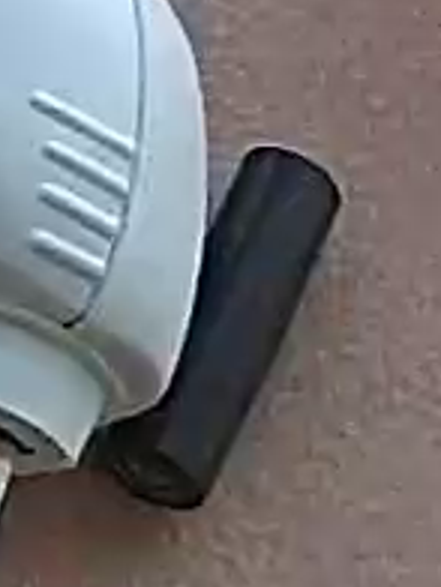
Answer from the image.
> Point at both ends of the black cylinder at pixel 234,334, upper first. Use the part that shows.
298,153 and 163,512
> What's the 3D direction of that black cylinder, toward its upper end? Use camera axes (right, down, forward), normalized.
[0.33, -0.83, 0.45]
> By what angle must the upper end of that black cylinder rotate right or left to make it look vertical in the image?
Turn it 21 deg left
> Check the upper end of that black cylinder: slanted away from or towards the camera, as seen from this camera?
Away
